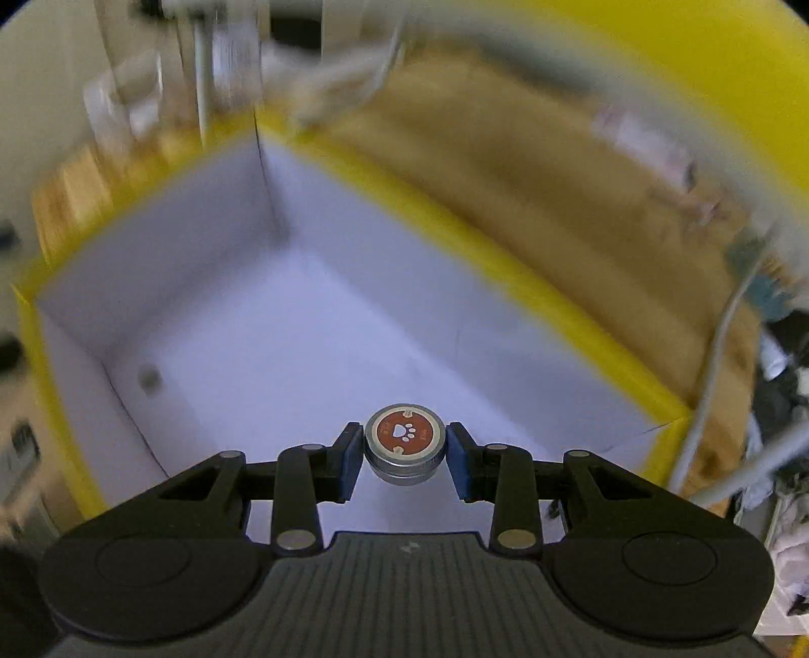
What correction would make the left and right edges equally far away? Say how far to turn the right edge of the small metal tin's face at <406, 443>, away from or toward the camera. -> turn it 1° toward the camera
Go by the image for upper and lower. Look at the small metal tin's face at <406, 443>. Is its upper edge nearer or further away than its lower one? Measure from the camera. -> further away
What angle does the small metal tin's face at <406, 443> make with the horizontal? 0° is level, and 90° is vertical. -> 19°
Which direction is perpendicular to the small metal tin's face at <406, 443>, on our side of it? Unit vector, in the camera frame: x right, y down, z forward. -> x=0.01, y=-0.72, z=-0.70
